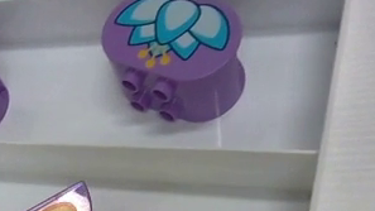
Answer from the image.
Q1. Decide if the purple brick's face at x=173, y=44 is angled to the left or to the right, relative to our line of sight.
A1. to the left

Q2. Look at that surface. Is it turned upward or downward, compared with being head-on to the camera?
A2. upward

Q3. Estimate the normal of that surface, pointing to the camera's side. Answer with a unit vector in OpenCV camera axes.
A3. (-0.18, -0.52, -0.83)

